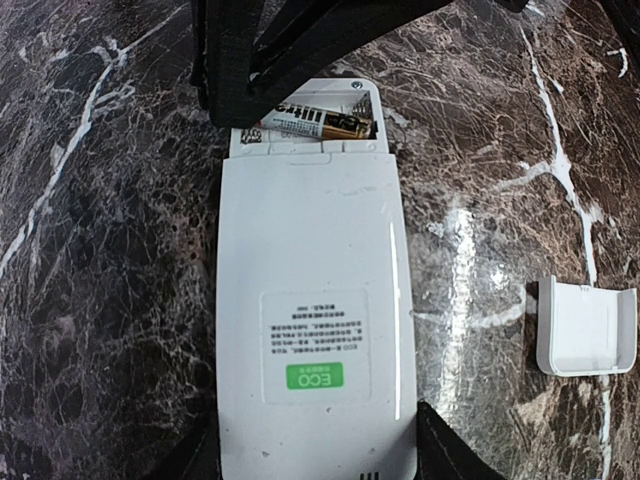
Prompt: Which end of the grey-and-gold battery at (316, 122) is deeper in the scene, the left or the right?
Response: left

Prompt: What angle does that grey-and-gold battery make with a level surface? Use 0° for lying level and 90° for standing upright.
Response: 6 degrees

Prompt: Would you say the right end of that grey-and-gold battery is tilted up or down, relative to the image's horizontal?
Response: down

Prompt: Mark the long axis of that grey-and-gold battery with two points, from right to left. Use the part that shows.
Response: (374, 132) and (258, 115)

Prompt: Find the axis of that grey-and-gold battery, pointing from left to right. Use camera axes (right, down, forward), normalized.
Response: [0.98, 0.20, -0.10]

